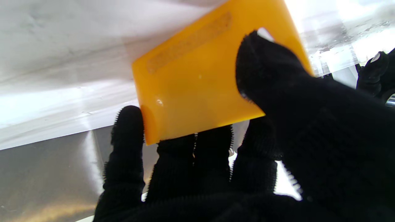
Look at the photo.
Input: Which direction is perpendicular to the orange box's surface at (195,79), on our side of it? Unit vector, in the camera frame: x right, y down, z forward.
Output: x=-0.41, y=0.04, z=-0.91
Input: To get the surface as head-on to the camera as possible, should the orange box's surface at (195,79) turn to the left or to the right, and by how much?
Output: turn it right by 25 deg
